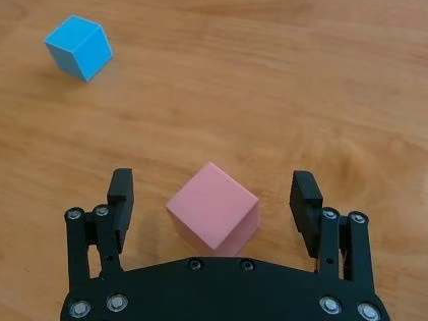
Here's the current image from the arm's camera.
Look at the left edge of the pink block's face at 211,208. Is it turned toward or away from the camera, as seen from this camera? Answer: away
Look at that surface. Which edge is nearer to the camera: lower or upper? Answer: lower
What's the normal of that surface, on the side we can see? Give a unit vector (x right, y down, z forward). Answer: x=-0.16, y=-0.52, z=-0.84
